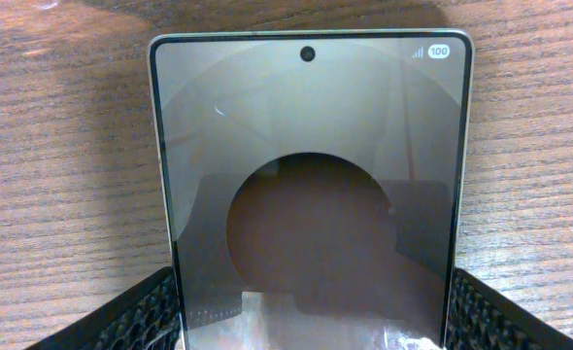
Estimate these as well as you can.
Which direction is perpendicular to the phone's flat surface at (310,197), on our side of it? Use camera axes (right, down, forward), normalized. x=-0.08, y=0.24, z=-0.97
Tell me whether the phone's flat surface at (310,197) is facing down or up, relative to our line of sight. Down
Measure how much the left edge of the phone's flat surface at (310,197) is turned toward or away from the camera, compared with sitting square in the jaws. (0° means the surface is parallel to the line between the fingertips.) 0°
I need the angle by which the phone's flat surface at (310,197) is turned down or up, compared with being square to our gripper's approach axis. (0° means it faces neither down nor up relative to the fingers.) Up by 12°
